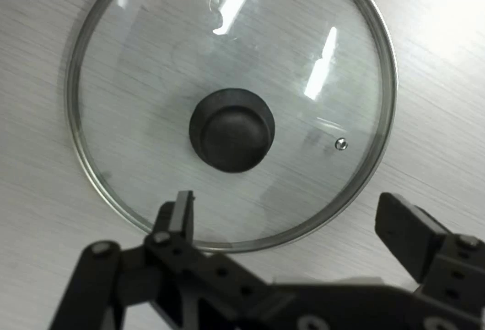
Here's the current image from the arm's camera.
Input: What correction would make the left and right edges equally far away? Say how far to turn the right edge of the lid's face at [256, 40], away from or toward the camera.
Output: Turn it toward the camera by 6°
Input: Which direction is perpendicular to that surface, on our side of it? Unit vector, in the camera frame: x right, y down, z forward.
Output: [0.07, 0.39, -0.92]
